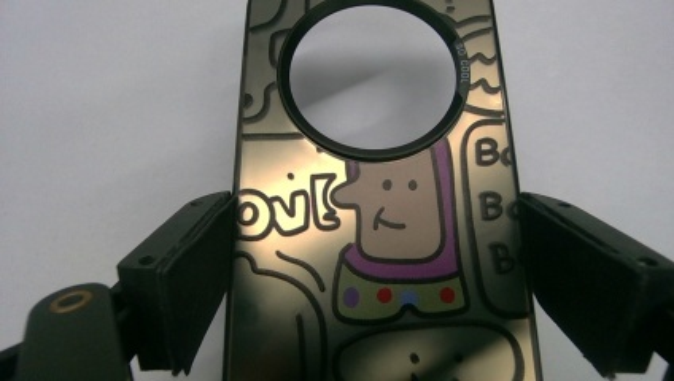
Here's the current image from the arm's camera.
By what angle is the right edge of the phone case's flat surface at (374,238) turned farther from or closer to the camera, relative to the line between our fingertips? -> 2 deg closer
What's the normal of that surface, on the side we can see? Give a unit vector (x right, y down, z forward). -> (-0.03, -0.24, -0.97)
